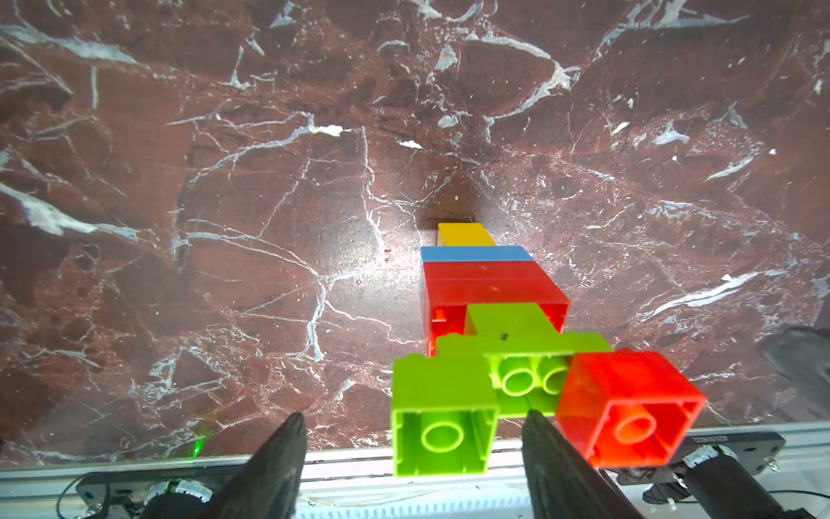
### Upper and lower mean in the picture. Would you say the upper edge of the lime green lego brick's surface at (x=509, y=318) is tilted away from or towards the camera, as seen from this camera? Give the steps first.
Normal (right, down, forward): [0.00, -0.90, -0.44]
Result: away

